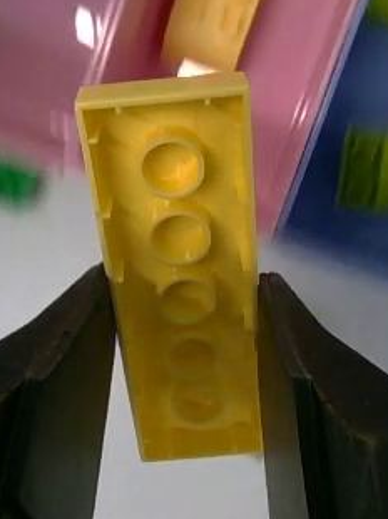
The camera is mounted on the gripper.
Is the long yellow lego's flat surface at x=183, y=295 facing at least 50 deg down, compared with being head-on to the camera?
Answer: no
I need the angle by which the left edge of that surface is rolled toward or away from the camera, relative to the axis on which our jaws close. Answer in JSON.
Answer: {"direction": "toward", "degrees": 2}
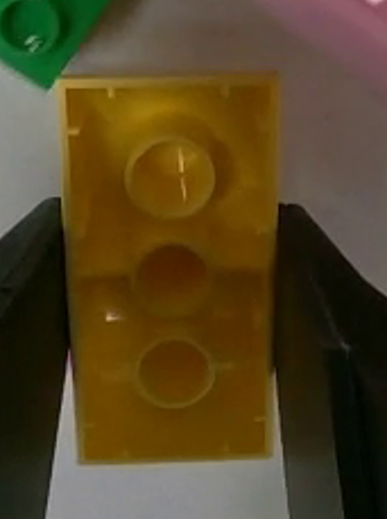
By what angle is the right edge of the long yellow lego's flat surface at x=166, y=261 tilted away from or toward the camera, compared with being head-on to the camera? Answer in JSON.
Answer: {"direction": "none", "degrees": 0}
